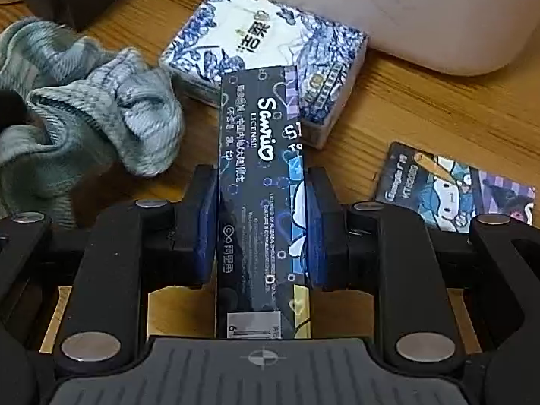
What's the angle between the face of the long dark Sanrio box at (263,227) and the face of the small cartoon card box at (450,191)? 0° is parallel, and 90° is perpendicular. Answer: 7°
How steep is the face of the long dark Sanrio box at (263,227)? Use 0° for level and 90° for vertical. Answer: 8°
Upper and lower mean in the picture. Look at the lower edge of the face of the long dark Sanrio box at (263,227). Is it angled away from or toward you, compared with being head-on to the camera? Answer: Toward
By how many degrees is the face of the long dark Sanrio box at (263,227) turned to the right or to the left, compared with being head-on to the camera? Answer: Left by 7°
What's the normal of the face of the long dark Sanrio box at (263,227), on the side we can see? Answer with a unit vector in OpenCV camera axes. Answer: x=-0.10, y=-0.48, z=-0.87
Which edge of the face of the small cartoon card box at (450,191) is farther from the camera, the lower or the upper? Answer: Upper
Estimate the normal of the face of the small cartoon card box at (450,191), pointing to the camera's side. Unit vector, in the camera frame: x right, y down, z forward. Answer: x=0.02, y=-0.47, z=-0.88
